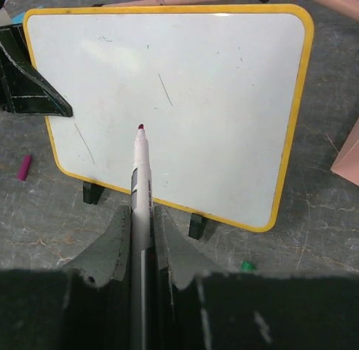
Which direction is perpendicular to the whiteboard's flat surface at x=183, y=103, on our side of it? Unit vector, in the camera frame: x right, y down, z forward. (-0.43, 0.48, -0.77)
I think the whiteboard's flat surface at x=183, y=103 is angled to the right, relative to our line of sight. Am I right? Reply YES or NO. NO
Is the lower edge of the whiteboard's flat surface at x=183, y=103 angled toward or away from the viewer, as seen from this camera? away from the viewer
